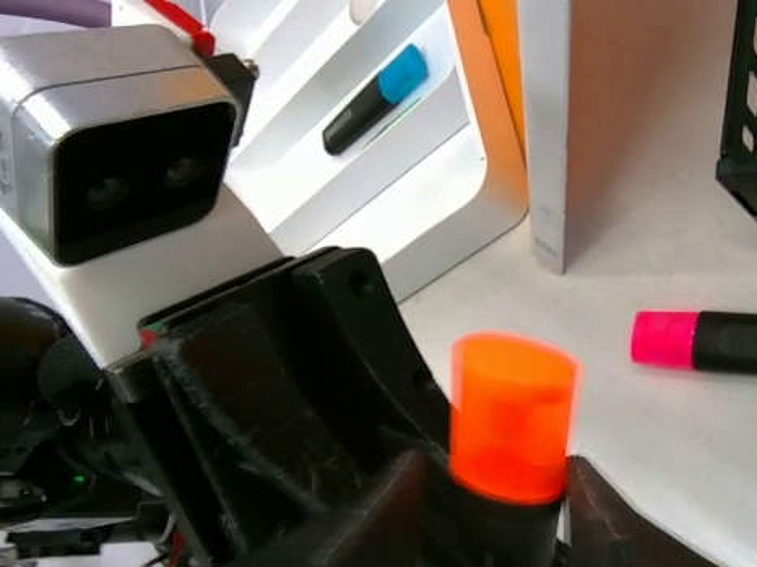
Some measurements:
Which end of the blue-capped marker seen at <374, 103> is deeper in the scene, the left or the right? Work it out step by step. Ends: left <324, 148>; right <425, 56>
Axis, right to left (right, down, forward): x=-0.65, y=0.45, z=0.61
Result: The left end
